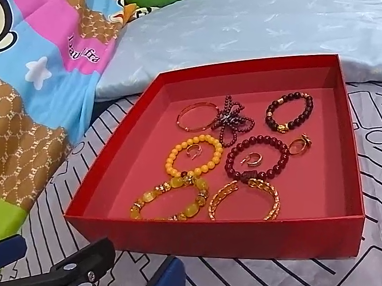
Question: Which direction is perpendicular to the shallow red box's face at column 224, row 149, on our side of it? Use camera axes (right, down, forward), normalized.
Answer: (-0.32, -0.76, -0.57)

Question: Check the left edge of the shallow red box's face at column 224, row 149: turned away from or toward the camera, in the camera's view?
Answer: Away from the camera.

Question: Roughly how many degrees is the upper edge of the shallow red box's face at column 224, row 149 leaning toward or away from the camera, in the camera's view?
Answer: Away from the camera by 50°.

